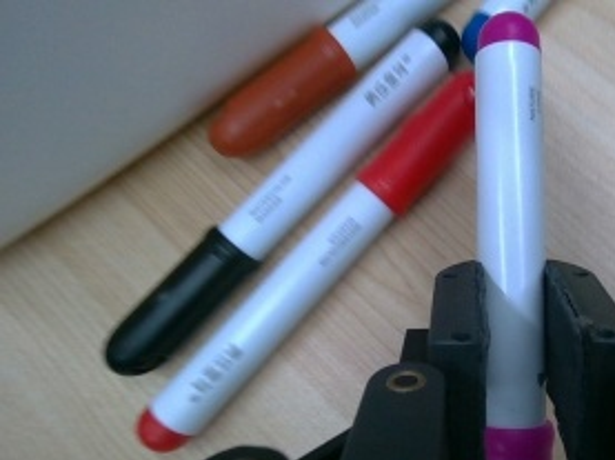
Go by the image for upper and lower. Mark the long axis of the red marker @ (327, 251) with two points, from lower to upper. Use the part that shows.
(148, 447) and (481, 84)
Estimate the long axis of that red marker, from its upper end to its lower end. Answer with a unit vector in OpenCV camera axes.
(-0.66, 0.75, 0.08)
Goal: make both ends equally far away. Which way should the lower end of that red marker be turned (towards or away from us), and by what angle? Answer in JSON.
{"turn": "towards", "degrees": 6}
